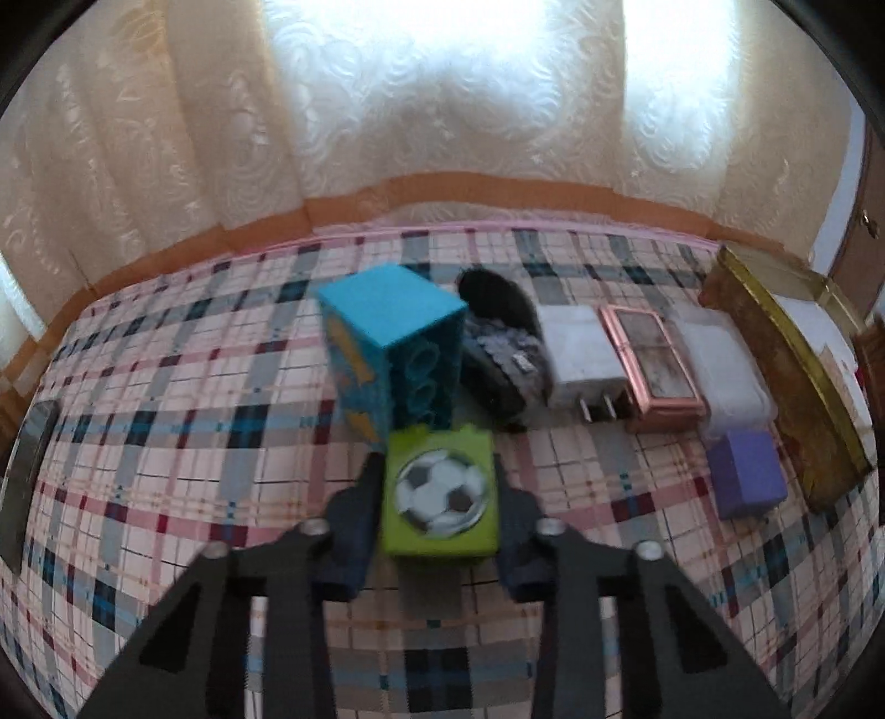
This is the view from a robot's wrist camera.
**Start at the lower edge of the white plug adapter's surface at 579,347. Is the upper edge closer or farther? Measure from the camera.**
farther

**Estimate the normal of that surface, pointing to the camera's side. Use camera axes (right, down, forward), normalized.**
[0.02, -0.66, -0.75]

